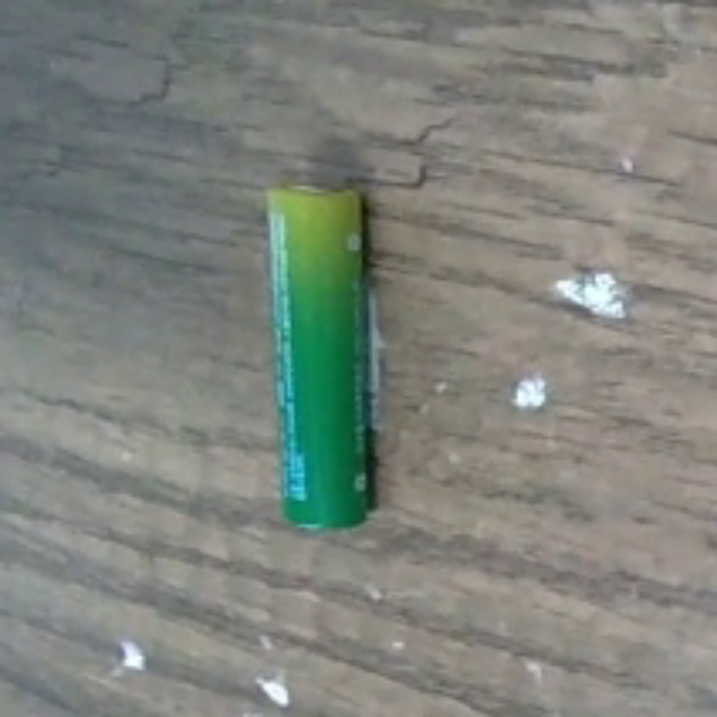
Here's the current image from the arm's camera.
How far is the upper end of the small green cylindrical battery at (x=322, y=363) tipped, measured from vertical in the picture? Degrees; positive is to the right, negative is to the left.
-3

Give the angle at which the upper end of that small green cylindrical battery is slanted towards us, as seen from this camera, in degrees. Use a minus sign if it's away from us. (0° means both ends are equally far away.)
12

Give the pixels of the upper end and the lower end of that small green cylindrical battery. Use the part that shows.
(x=313, y=189) and (x=331, y=529)

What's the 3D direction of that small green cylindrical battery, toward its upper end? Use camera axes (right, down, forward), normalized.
(0.01, -0.98, -0.21)

